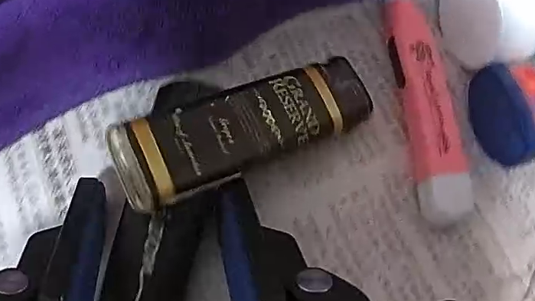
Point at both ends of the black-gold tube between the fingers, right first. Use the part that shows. (362,77) and (119,177)
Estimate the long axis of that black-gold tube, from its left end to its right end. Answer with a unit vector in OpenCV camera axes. x=0.82, y=-0.36, z=0.45
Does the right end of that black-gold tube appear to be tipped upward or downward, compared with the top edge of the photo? Up
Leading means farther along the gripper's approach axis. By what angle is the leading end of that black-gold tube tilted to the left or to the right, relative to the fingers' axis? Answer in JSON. {"direction": "right", "degrees": 68}
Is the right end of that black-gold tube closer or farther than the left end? Farther
